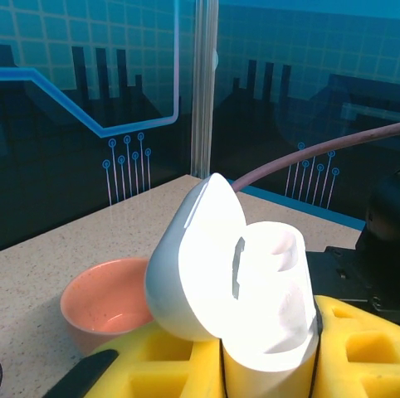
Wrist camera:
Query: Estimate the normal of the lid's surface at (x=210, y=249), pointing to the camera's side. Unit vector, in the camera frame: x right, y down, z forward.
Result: x=0.83, y=-0.41, z=-0.39
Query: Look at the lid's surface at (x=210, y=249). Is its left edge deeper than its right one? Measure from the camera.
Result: no
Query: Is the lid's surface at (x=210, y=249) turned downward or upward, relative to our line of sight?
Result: up
